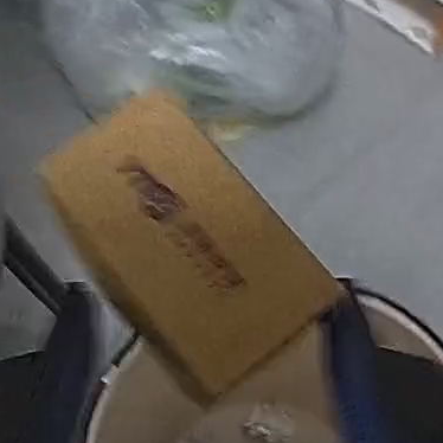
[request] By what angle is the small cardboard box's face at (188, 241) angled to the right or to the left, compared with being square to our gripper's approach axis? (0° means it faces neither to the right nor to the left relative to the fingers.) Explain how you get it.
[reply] Normal (right, down, forward): (0.08, -0.32, -0.94)
Fingers: (-0.03, -0.40, 0.92)
Result: right by 3°
